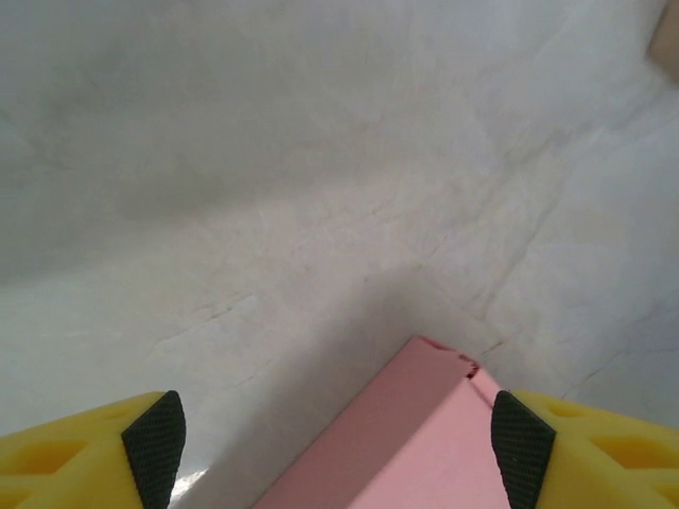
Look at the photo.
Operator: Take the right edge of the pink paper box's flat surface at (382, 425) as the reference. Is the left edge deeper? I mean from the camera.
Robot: Yes
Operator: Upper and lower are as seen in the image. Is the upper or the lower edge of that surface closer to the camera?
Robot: Lower
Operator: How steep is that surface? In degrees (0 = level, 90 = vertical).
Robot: 88 degrees
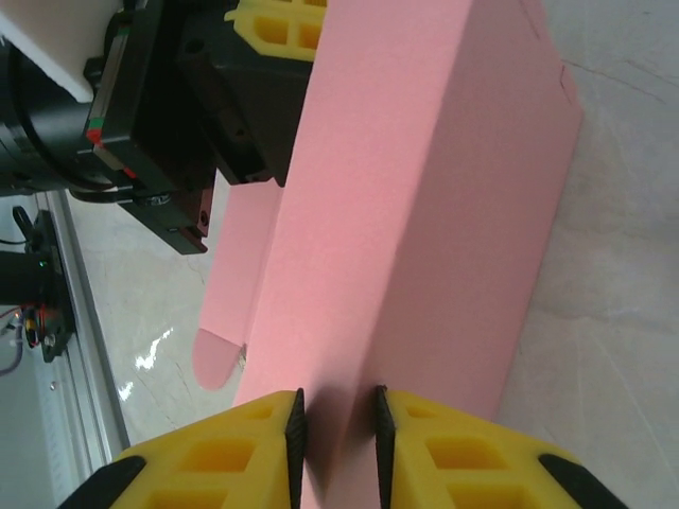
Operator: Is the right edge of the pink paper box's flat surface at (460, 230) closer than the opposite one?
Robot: No
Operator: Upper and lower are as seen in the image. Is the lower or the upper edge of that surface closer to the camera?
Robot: Upper
